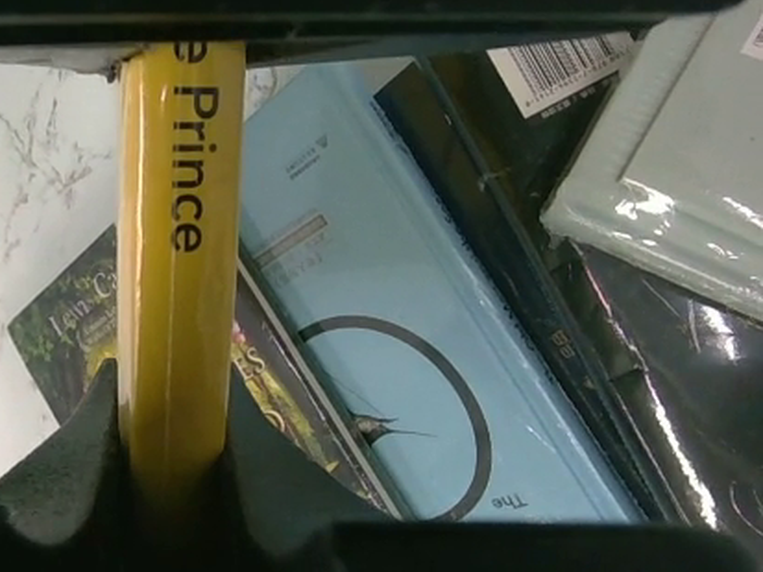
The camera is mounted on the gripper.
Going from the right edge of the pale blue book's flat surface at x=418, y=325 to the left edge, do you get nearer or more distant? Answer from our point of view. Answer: more distant
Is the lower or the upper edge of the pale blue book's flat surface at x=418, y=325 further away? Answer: the lower edge
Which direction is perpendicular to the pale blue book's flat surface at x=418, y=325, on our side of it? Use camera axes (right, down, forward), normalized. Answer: (-0.37, 0.27, -0.89)
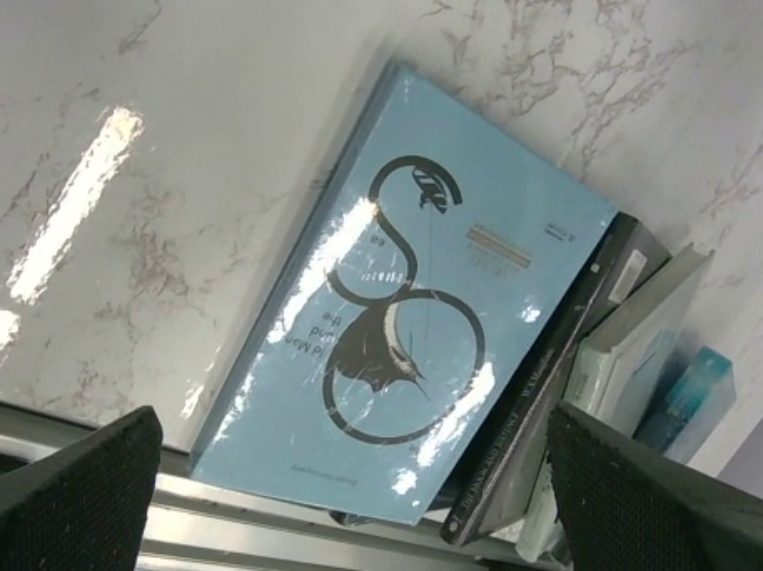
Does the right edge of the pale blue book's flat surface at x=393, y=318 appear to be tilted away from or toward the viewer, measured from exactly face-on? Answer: away from the viewer
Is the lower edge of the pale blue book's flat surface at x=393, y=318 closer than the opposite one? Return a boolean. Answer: false
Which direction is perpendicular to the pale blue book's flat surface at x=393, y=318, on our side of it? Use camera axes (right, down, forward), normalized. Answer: (0.39, 0.38, -0.84)
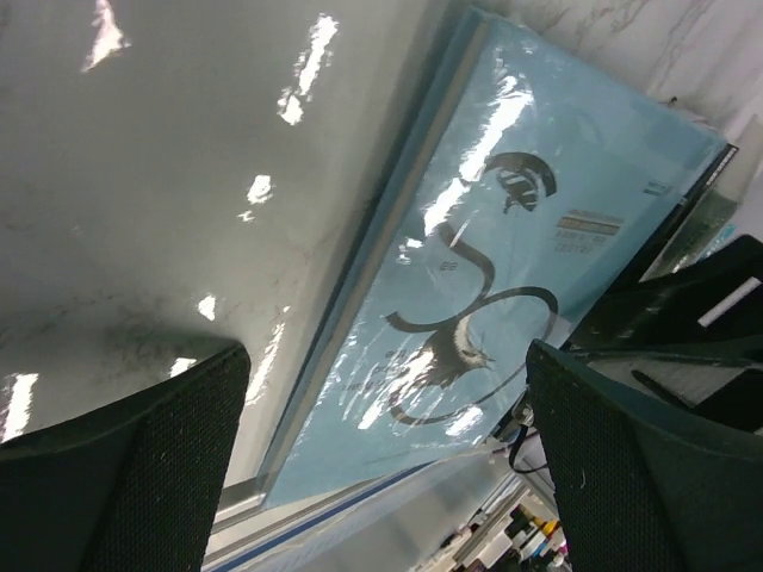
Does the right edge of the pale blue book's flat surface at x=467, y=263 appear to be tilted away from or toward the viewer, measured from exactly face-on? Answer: away from the viewer
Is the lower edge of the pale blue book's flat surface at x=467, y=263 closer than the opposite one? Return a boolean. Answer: false
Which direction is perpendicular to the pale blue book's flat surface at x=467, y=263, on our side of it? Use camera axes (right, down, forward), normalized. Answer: (0.45, 0.63, -0.63)
